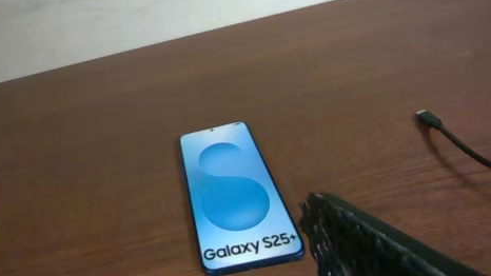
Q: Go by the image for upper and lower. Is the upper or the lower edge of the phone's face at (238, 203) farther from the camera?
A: upper
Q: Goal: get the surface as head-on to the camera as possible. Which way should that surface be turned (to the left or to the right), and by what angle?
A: turn it 7 deg right
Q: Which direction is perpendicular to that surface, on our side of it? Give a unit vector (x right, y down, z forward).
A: x=-0.09, y=-0.76, z=-0.65
